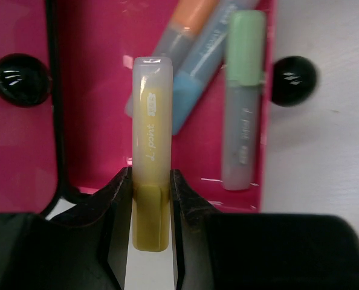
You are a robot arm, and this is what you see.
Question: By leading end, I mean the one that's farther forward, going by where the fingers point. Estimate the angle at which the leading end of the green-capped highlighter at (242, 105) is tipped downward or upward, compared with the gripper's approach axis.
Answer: upward by 55°

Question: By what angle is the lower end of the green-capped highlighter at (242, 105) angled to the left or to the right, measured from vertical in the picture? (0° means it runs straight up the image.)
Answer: to the left by 3°

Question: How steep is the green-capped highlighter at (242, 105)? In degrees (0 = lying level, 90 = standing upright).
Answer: 7°

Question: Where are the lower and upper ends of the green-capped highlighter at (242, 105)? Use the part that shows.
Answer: (236, 190) and (247, 9)

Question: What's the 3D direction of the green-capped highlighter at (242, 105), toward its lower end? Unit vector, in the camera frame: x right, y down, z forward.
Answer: [0.01, 0.96, 0.27]

